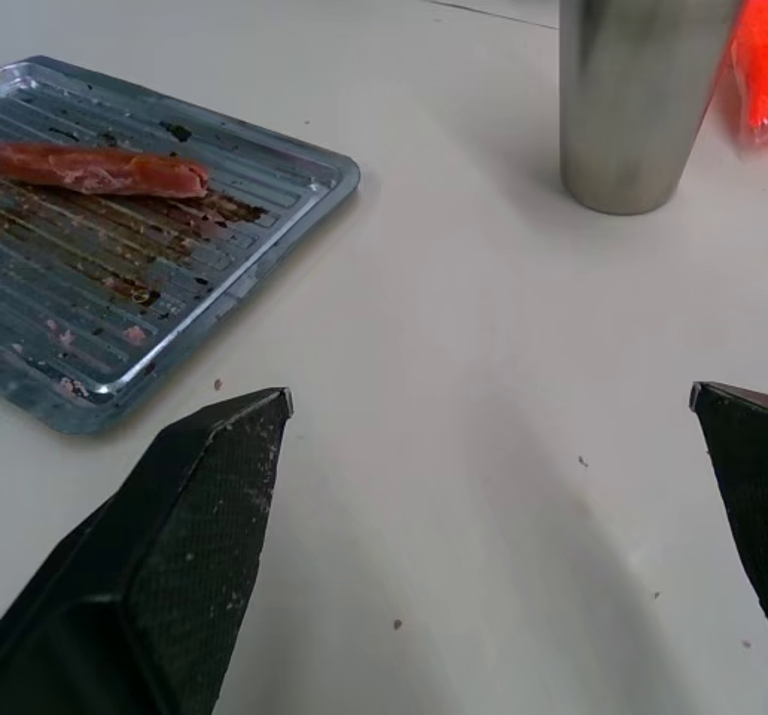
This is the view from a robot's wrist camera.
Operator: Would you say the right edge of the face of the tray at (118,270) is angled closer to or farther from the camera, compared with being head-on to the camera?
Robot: Closer to the camera.
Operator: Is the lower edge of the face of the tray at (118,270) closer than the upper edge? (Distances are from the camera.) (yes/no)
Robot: Yes.
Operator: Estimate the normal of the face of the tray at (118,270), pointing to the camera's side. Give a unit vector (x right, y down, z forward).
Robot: (-0.16, -0.60, -0.78)
